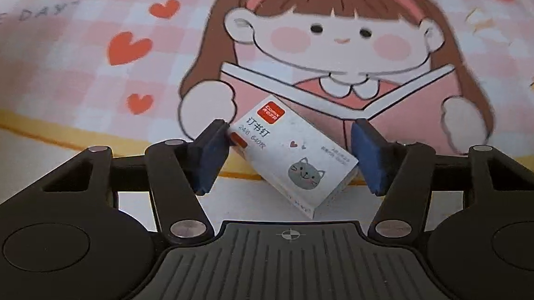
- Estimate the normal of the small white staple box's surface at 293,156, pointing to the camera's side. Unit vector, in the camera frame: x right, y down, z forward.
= [-0.07, -0.48, -0.87]
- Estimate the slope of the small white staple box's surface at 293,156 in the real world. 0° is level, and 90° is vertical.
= 5°
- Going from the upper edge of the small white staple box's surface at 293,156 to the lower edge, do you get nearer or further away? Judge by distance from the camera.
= nearer
